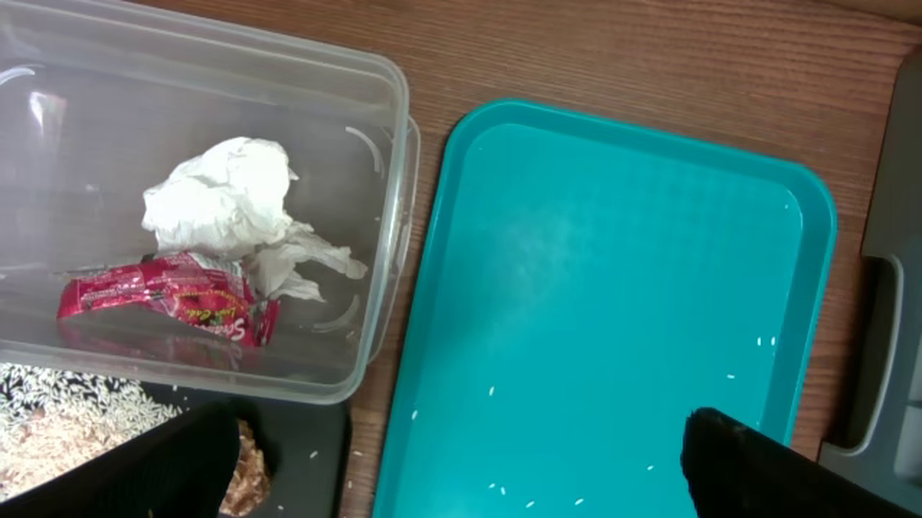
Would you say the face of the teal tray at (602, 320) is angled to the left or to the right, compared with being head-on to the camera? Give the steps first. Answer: Normal (right, down, forward): [0.07, 0.03, -1.00]
Result: right
